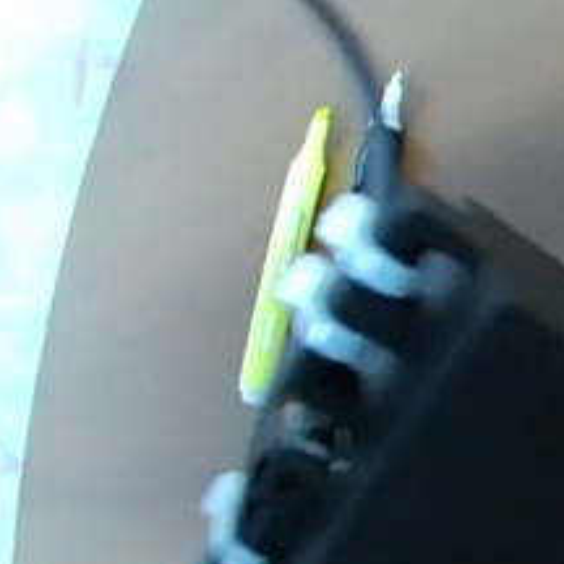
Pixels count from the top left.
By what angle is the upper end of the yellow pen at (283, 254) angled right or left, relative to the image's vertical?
14° right
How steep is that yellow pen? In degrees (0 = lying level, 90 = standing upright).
1°
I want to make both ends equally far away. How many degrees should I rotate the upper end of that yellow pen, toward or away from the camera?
turn it 15° toward the camera
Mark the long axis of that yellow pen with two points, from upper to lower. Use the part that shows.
(325, 107) and (250, 404)
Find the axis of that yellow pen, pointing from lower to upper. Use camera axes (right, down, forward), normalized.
(0.21, -0.95, 0.24)
